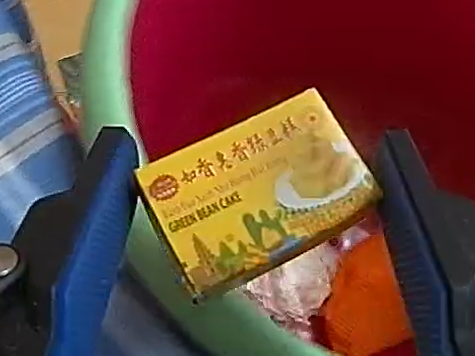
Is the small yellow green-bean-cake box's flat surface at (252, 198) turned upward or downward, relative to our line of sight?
upward

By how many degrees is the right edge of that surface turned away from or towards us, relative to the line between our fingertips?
away from us by 4°

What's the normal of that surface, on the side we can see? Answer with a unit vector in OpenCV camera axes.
[0.04, -0.30, -0.95]

